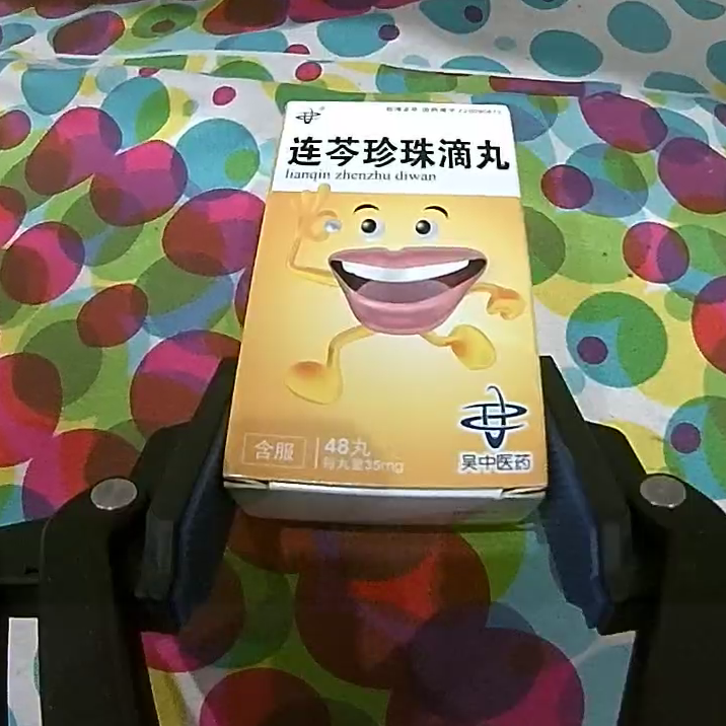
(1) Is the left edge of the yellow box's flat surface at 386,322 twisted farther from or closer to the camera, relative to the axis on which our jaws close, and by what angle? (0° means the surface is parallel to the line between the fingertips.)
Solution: Farther from the camera by 1 degree.
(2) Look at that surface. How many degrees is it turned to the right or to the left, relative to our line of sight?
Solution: To the left by 1 degree.
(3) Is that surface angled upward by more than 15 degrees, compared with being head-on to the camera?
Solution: Yes.
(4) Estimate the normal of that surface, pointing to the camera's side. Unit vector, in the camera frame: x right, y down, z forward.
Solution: x=-0.04, y=-0.40, z=-0.92
